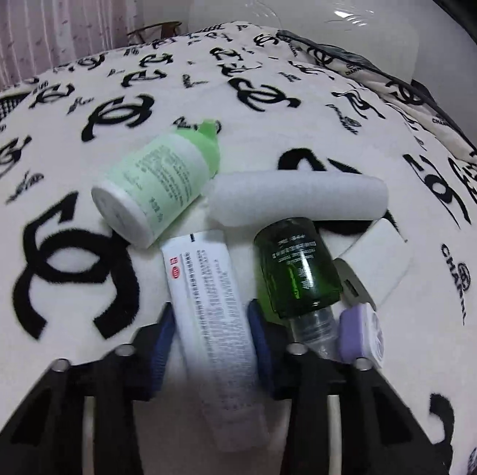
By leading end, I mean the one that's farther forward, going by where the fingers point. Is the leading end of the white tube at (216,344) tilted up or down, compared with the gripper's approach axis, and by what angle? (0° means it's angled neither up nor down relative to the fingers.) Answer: up by 47°
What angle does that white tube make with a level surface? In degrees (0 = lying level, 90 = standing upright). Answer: 2°
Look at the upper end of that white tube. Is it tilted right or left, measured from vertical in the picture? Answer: left
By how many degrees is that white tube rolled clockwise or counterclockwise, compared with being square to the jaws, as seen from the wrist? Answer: counterclockwise by 18°
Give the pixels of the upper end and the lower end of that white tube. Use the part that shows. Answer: (191,233) and (244,450)
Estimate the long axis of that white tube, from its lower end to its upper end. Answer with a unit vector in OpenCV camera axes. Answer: (-0.28, -0.82, 0.49)
